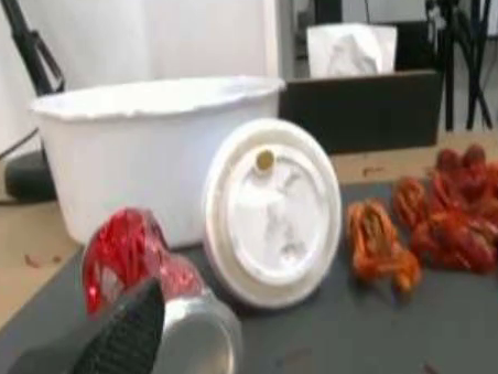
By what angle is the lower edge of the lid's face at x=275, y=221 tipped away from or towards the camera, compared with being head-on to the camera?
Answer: 1° towards.
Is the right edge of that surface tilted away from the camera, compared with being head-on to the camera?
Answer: Yes.
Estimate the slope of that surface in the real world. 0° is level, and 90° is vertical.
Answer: 76°.
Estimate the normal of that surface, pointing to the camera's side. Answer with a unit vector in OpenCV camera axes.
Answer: (0.18, -0.06, -0.98)
